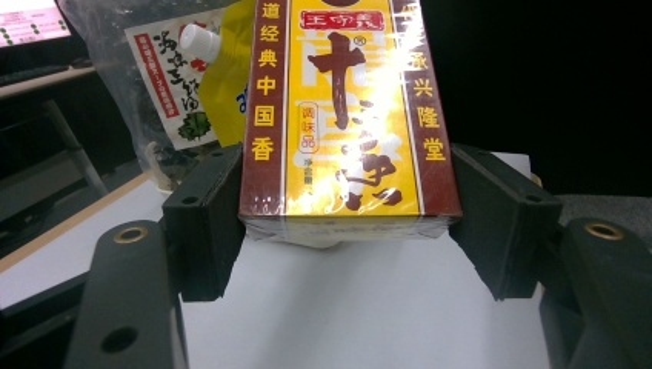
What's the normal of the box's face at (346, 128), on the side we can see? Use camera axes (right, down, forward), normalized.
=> (0.07, -0.39, -0.92)
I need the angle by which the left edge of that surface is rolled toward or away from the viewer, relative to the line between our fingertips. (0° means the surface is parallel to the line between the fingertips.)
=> toward by 4 degrees
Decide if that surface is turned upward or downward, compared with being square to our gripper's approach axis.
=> up
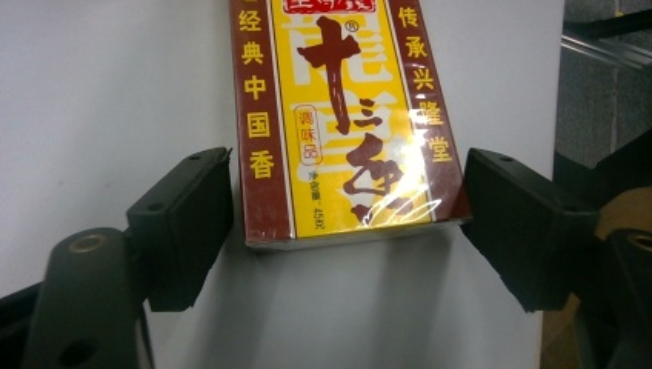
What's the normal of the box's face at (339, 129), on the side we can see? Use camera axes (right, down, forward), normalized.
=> (0.12, -0.27, -0.96)
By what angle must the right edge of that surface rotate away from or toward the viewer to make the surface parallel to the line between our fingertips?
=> turn it toward the viewer by 7 degrees
